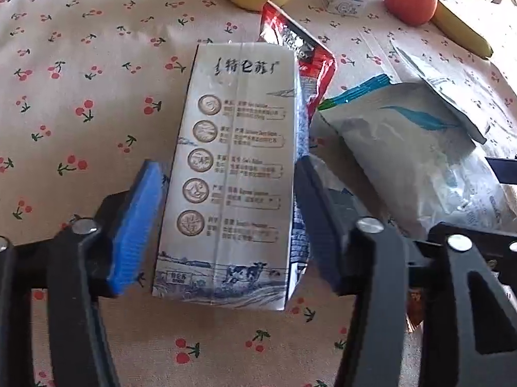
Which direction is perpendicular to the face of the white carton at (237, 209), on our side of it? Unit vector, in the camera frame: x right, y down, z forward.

x=0.10, y=-0.17, z=-0.98

